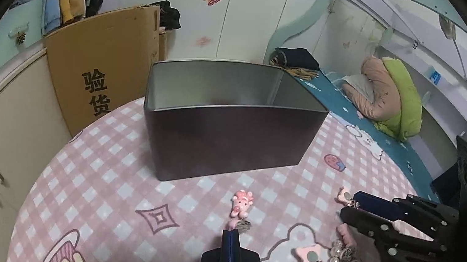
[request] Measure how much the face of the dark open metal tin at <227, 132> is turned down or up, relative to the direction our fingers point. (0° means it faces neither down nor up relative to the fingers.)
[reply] down by 43 deg
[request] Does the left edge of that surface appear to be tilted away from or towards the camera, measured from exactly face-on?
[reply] towards the camera
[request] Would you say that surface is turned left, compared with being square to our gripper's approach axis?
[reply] nope
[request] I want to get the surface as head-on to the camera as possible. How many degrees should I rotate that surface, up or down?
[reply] turn it up by 42 deg
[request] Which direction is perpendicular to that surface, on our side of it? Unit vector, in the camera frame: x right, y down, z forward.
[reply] [0.28, 0.64, -0.72]
